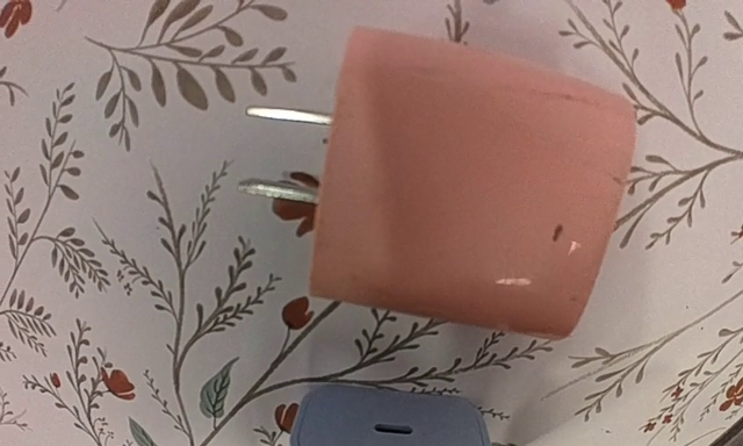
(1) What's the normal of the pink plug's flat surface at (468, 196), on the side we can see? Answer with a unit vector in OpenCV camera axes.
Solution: x=-0.09, y=0.22, z=-0.97
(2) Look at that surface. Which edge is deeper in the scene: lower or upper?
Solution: Lower.
